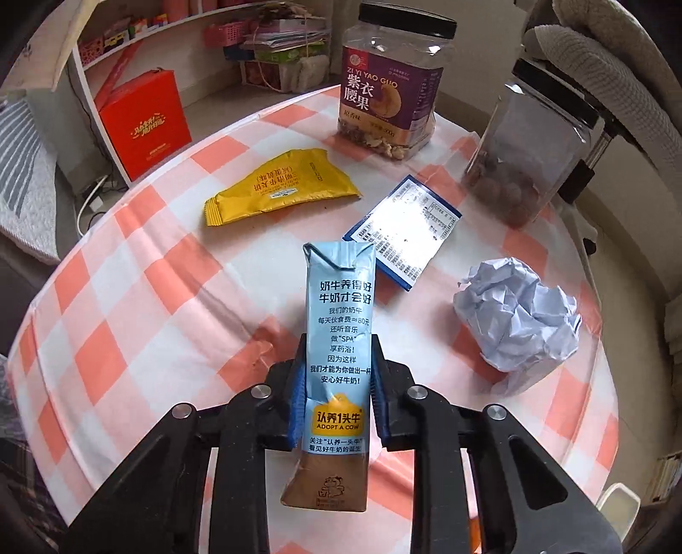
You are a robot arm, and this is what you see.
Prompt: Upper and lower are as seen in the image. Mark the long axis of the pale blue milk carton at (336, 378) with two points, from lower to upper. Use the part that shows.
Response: (331, 511) and (341, 241)

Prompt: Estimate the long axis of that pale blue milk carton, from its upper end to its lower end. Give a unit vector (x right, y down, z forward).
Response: (-0.04, 0.95, -0.31)

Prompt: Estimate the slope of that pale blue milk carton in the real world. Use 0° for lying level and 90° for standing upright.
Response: 11 degrees.

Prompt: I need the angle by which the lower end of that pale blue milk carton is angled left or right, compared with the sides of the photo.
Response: Left by 2 degrees.

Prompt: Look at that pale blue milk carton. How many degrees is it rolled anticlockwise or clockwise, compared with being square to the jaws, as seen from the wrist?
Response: Clockwise by 2 degrees.

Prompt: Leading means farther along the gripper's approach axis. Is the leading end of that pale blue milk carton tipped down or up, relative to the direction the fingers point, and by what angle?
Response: Up by 58 degrees.

